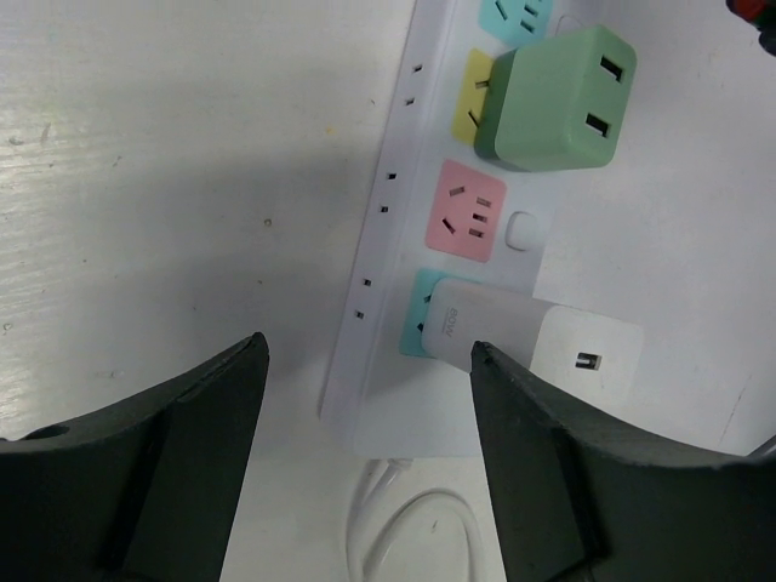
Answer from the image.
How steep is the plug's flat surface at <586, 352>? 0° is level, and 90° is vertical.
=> 2 degrees
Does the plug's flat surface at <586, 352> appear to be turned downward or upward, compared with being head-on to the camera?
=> Down
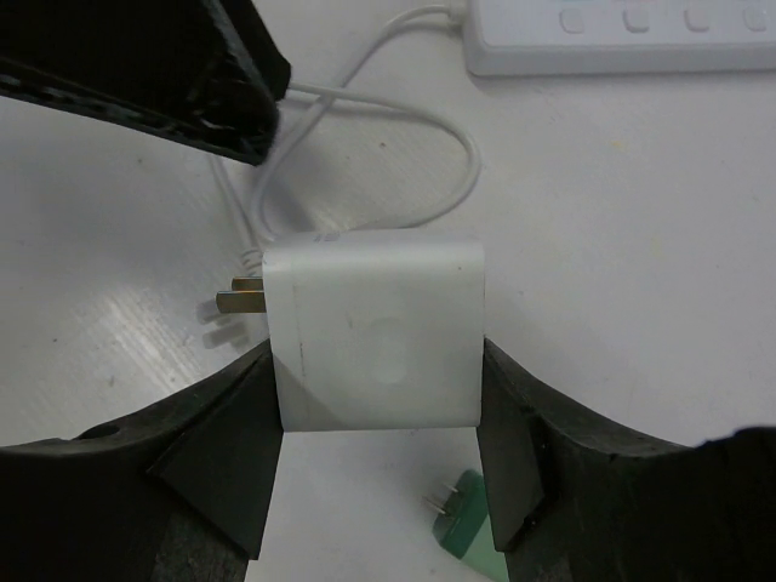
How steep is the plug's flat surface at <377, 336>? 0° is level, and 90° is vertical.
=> 26 degrees
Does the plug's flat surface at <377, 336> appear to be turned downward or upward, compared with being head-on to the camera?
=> Down
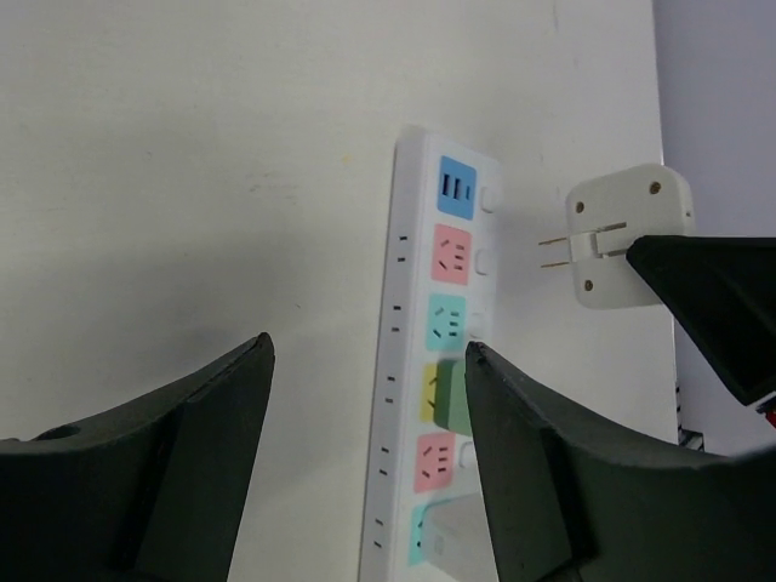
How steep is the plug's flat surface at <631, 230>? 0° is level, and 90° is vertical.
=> 90 degrees
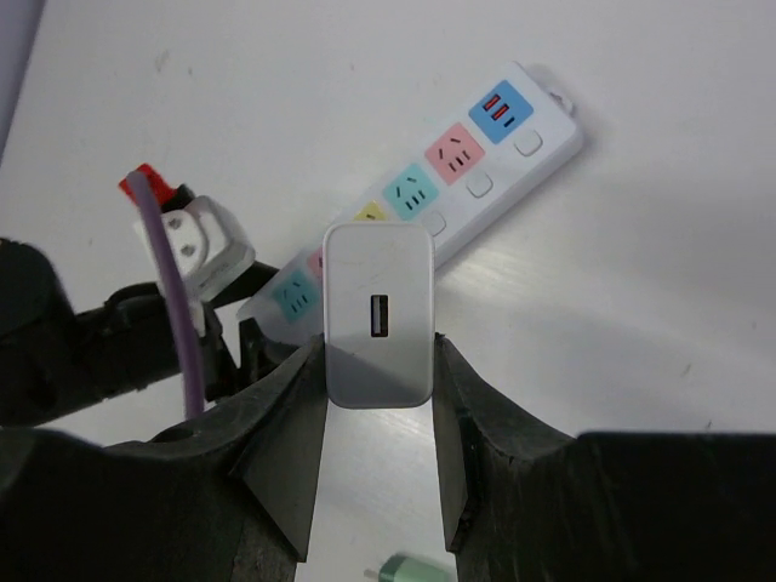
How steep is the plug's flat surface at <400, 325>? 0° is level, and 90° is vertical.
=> 28 degrees
